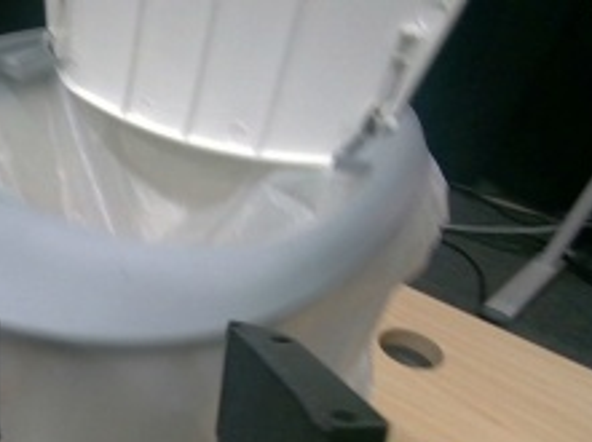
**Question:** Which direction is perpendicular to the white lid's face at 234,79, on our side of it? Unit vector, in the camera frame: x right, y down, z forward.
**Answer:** [-0.33, 0.27, -0.90]

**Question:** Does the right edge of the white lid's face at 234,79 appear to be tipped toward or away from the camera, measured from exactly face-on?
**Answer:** toward the camera

